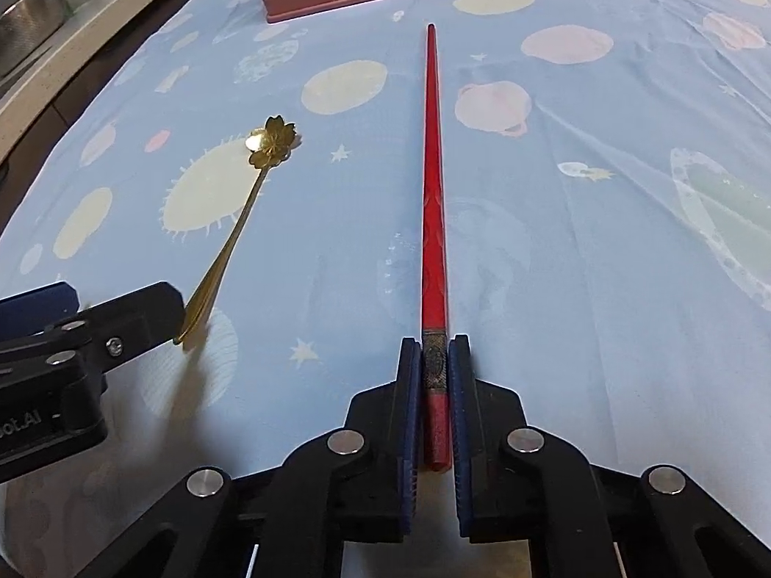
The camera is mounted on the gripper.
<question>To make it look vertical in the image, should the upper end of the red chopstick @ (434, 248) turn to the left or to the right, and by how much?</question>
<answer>turn it 1 degree to the right</answer>
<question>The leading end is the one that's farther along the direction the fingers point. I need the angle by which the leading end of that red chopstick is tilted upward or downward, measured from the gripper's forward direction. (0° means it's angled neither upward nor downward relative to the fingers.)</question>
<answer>35 degrees upward</answer>
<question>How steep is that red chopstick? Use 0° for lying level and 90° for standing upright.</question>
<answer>2 degrees</answer>
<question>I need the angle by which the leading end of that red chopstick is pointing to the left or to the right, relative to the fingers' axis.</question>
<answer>1 degree to the left</answer>
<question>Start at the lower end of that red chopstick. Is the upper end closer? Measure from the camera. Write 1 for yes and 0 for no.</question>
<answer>0</answer>
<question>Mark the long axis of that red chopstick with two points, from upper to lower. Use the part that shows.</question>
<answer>(430, 23) and (438, 471)</answer>
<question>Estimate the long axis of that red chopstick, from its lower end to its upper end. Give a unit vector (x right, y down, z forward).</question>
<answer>x=0.05, y=-0.83, z=0.56</answer>
